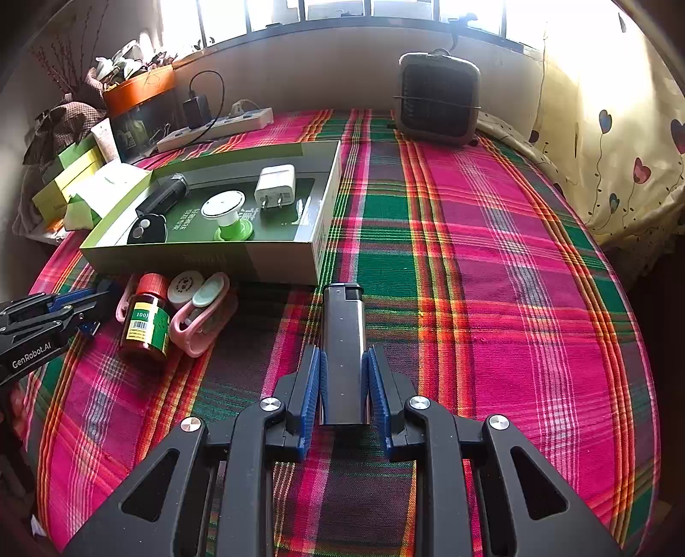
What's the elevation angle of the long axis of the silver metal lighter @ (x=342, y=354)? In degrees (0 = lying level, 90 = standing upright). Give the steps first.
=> Ends: lower (x=339, y=425); upper (x=345, y=282)
Axis, upper to lower (right, down, forward): [-0.04, 0.75, -0.66]
Up: [-0.04, -0.65, -0.76]
Result: 1 degree
